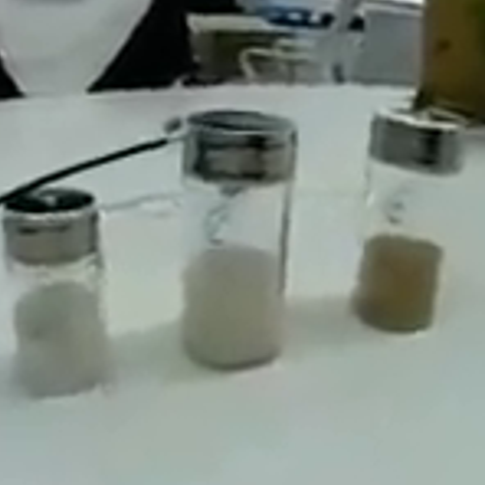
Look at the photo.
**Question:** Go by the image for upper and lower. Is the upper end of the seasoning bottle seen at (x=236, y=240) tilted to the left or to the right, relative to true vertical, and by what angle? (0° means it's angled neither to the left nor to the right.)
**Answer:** 4° left

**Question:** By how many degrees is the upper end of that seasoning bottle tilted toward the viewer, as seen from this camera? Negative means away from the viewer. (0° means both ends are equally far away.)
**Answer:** 23

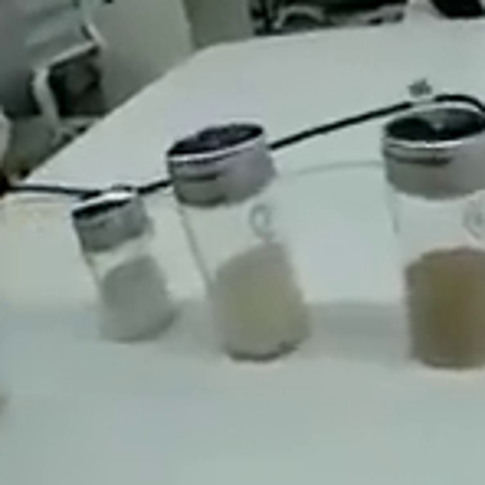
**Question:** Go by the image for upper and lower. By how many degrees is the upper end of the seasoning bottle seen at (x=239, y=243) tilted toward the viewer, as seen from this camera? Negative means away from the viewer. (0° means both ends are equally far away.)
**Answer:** 27

